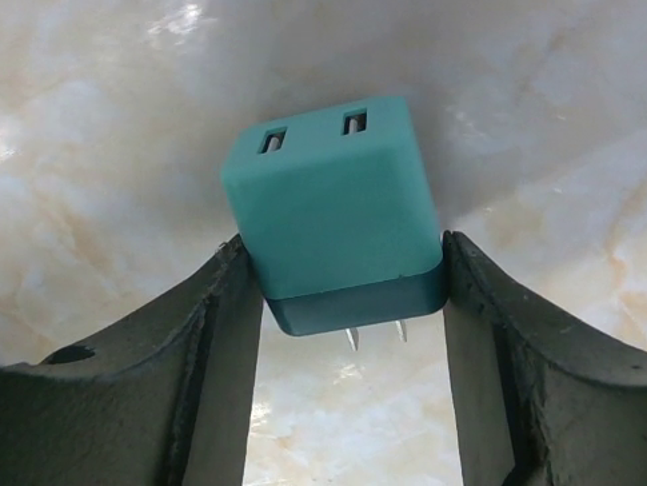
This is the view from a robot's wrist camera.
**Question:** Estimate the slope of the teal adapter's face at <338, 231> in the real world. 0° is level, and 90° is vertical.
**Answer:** 6 degrees

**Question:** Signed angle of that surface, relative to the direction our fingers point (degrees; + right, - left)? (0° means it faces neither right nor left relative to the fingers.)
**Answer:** -2

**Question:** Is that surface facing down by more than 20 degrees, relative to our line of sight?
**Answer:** yes

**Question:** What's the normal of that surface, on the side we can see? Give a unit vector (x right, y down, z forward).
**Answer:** [-0.08, 0.53, -0.85]

